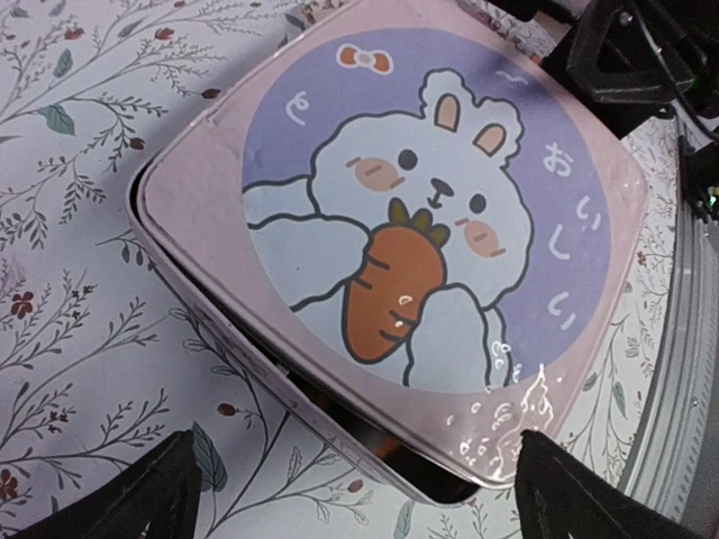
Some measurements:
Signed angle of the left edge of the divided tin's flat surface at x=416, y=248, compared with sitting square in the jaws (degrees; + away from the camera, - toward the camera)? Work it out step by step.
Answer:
Normal (right, down, forward): x=0.21, y=-0.25, z=-0.95
Line between the fingertips: x=1.00, y=0.00, z=0.00
Result: -12
